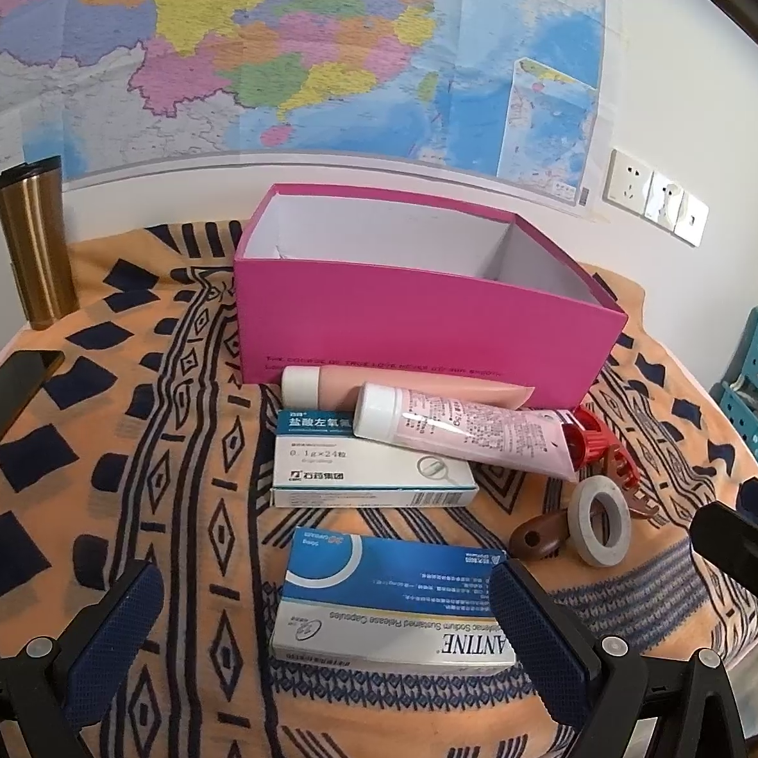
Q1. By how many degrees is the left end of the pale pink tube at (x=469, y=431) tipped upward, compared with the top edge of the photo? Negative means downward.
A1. 11

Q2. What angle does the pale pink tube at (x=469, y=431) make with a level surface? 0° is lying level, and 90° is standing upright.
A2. 6 degrees

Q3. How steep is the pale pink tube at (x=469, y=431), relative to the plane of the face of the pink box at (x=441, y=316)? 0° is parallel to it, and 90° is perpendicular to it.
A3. 3 degrees

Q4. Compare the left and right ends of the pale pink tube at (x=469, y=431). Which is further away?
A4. right

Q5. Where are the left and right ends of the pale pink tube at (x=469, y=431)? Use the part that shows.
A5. (x=355, y=411) and (x=582, y=453)

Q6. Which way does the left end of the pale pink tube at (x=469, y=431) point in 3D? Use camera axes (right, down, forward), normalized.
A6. (-0.97, -0.17, -0.20)

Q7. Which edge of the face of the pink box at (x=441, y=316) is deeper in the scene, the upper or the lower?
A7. lower

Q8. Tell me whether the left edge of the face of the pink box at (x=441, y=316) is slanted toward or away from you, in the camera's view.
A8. toward

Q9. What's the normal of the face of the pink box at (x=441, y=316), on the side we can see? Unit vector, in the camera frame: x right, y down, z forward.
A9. (0.10, 0.64, -0.76)

